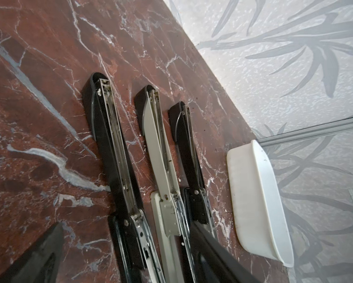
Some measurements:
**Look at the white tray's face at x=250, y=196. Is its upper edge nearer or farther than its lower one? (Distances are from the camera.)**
farther

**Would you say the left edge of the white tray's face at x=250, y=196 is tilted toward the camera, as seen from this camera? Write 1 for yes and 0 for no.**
0

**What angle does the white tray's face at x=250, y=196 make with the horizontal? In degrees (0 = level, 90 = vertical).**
80 degrees

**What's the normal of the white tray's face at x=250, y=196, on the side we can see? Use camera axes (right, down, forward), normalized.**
(-0.71, -0.35, -0.61)

